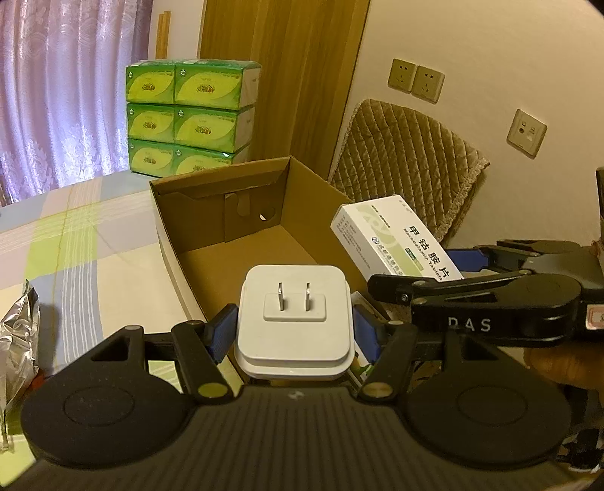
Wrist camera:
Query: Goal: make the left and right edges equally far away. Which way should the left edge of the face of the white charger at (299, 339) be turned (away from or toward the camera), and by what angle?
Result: Turn it toward the camera by 2 degrees
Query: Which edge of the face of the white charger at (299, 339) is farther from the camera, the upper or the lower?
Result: The upper edge
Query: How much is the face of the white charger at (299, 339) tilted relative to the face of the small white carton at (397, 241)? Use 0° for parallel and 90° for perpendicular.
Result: 19 degrees
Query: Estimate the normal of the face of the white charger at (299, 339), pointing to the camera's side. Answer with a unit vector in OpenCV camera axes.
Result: x=-0.02, y=-0.70, z=-0.72
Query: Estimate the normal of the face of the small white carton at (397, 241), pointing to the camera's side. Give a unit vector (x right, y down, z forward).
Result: x=0.28, y=-0.58, z=-0.76
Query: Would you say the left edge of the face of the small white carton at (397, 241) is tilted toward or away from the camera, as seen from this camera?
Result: Toward the camera
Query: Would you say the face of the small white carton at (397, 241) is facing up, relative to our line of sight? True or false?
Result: True
